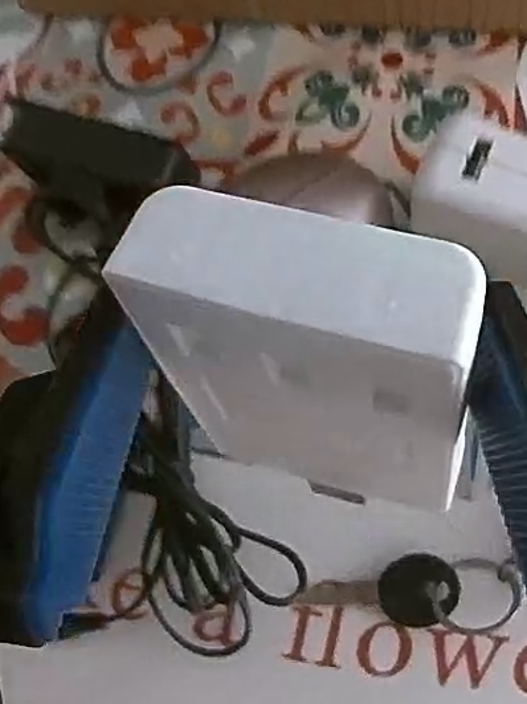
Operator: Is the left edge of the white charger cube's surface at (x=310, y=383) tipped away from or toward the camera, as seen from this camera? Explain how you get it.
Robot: Normal (right, down, forward): (-0.30, 0.86, -0.41)
Result: away
